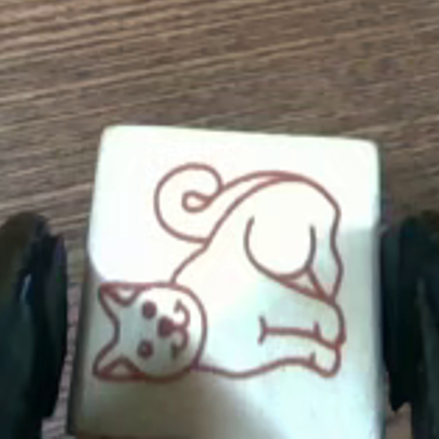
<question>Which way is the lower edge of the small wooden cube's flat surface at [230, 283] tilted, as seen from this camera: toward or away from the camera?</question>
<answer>toward</answer>
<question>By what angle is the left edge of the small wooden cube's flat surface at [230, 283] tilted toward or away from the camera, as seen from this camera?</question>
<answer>1 degree toward</answer>
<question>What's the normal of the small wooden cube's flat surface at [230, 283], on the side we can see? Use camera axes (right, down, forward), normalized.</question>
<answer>x=0.01, y=-0.22, z=-0.98</answer>
